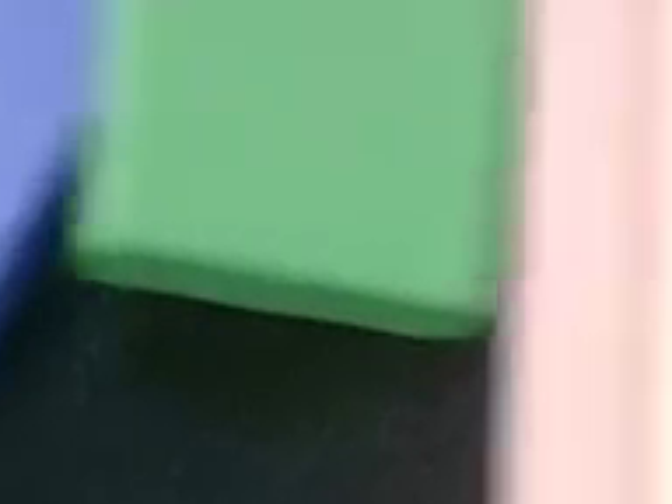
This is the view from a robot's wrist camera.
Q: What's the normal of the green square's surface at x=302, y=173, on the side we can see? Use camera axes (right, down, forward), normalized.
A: (0.15, -0.41, -0.90)
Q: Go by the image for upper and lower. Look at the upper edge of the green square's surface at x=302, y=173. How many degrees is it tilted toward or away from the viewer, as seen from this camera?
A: away from the viewer by 27 deg
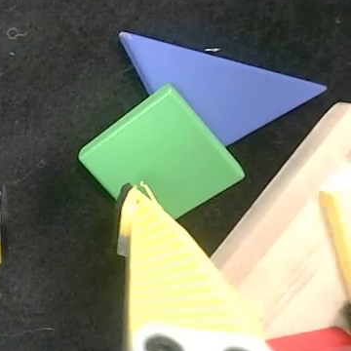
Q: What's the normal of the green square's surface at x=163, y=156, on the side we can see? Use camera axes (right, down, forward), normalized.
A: (0.21, 0.34, -0.92)
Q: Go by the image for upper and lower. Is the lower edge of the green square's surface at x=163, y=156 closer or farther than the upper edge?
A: farther
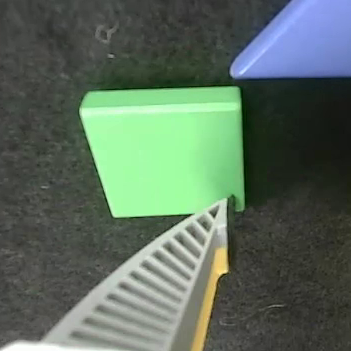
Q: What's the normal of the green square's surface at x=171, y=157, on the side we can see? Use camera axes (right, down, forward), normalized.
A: (-0.13, 0.65, -0.75)
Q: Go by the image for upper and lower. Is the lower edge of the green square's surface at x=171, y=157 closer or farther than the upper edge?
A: farther
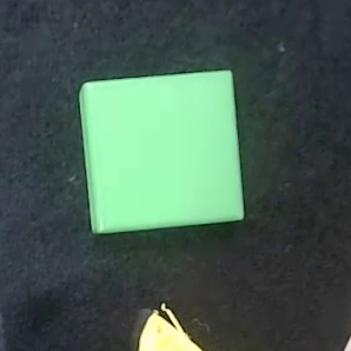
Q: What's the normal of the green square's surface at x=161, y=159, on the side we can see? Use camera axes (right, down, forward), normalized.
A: (0.27, -0.13, -0.95)
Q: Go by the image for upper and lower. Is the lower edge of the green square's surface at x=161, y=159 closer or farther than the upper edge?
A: closer
